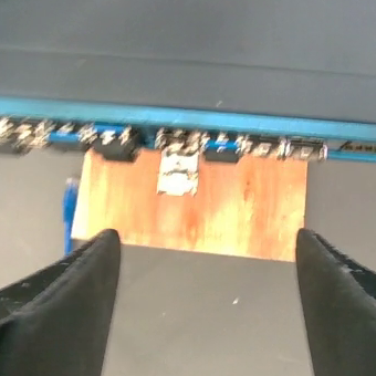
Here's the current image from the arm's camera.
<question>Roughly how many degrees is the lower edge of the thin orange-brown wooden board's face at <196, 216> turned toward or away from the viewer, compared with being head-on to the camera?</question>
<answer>7 degrees toward</answer>
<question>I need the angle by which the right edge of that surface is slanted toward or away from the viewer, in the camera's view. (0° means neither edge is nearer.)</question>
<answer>0 degrees</answer>
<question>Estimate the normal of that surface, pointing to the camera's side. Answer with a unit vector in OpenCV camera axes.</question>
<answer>[-0.02, -0.19, -0.98]</answer>
